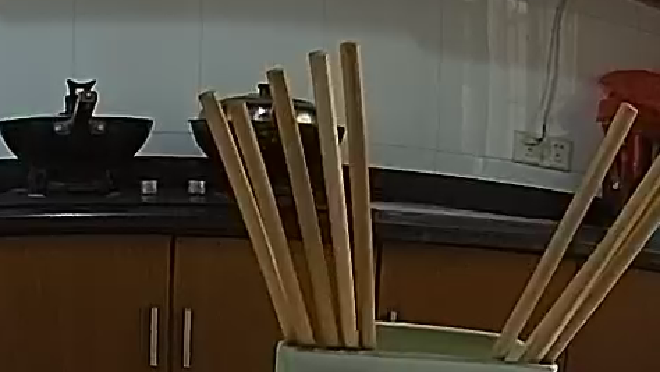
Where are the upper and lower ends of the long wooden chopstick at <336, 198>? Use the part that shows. <318, 50> and <350, 347>
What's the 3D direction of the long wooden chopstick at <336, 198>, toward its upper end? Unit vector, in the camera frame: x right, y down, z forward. x=-0.08, y=-0.88, z=-0.46
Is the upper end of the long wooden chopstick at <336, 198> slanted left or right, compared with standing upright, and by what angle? 9 deg left.
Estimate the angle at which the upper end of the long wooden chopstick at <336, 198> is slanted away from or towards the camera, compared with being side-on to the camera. 29 deg towards the camera.
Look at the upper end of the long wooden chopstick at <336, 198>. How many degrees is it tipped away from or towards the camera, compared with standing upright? 27 deg towards the camera.
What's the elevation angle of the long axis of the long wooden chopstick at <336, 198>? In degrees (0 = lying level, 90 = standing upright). 62 deg.
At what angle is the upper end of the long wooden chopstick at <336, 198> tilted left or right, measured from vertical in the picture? 6 deg left.
